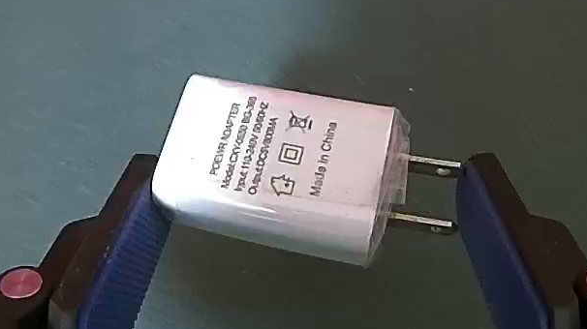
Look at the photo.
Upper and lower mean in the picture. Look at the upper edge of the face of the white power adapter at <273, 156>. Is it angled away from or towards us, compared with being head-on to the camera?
Away.
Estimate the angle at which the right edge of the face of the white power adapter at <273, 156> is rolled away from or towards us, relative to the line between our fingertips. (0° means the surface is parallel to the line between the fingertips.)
Towards by 4°.
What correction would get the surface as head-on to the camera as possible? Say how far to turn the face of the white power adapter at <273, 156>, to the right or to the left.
Turn it right by 8°.
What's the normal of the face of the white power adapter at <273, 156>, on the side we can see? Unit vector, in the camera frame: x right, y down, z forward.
(-0.10, -0.32, -0.94)
